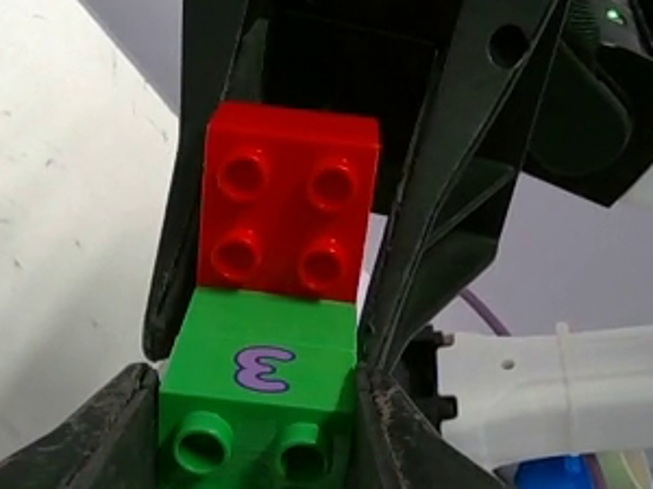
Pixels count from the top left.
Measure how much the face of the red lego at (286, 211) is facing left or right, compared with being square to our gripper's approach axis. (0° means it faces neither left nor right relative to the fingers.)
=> left by 3 degrees
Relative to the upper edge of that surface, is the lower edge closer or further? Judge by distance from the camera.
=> further
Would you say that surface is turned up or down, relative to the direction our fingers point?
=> up
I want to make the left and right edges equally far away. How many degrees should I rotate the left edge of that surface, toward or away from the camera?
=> turn it toward the camera by 3 degrees
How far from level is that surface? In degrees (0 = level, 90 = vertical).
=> 72 degrees
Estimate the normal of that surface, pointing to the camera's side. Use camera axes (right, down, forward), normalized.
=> (-0.01, 0.28, -0.96)
